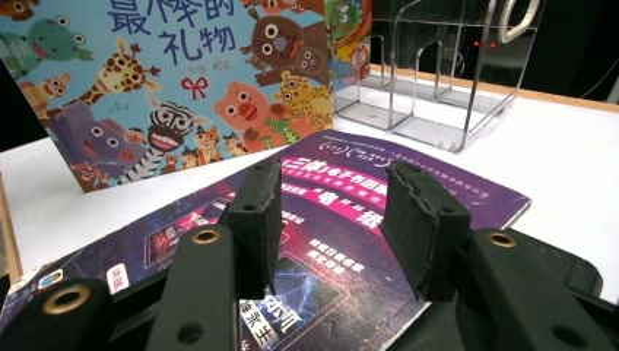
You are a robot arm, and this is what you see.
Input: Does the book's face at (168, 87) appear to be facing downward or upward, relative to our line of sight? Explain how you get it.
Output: Normal (right, down, forward): [0.27, 0.52, -0.81]
Result: Down
